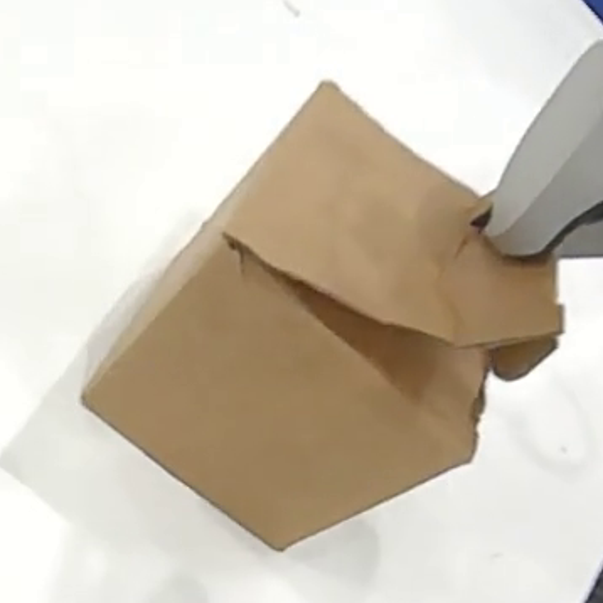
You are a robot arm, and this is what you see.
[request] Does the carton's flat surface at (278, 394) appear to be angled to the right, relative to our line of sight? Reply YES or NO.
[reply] NO
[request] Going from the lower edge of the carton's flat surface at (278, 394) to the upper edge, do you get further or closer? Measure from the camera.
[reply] closer
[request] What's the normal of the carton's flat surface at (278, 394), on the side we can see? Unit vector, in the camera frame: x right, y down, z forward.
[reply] [-0.29, 0.58, -0.76]
